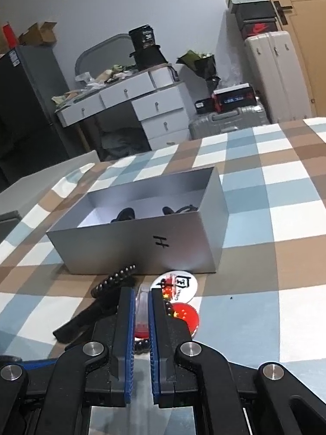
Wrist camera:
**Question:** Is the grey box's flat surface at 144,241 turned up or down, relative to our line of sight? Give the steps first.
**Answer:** Normal (right, down, forward): x=-0.31, y=0.53, z=-0.79
Result: Down

